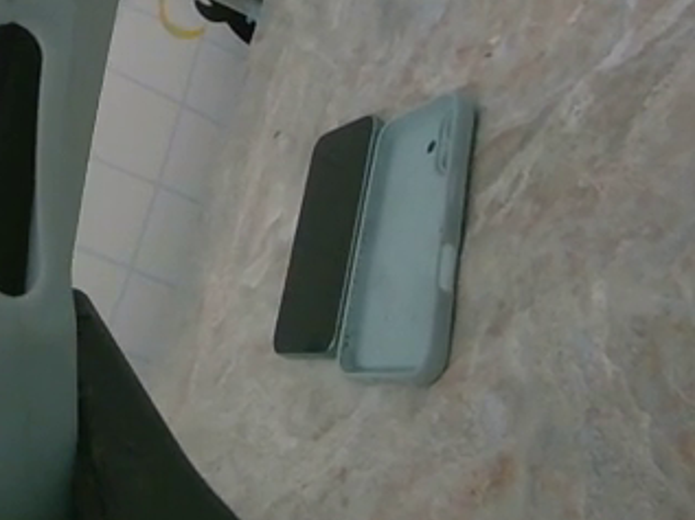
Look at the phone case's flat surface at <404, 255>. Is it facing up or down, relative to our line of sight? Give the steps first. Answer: Normal (right, down, forward): [-0.81, -0.34, -0.47]
Result: up
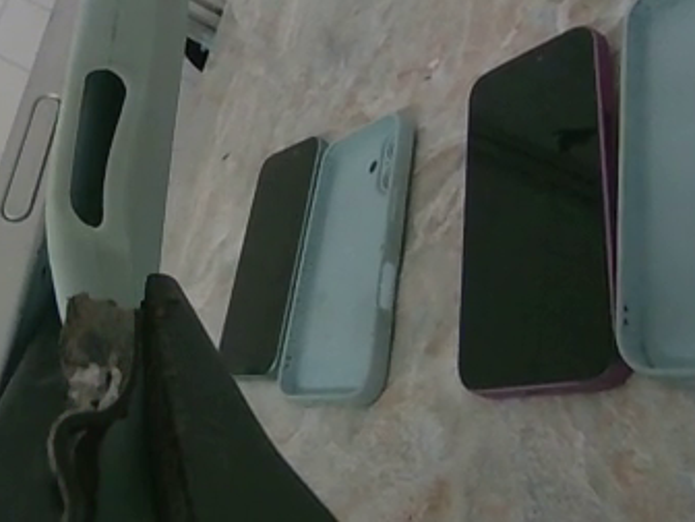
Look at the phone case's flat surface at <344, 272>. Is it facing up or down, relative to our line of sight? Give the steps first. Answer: Normal (right, down, forward): [-0.78, -0.35, -0.52]
Result: up
